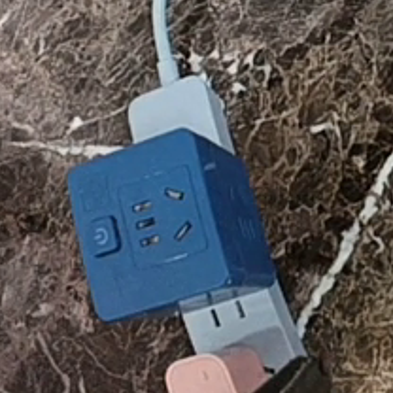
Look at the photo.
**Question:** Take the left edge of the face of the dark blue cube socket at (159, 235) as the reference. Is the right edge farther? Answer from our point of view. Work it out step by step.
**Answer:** Normal (right, down, forward): [-0.39, -0.13, -0.91]
Result: No

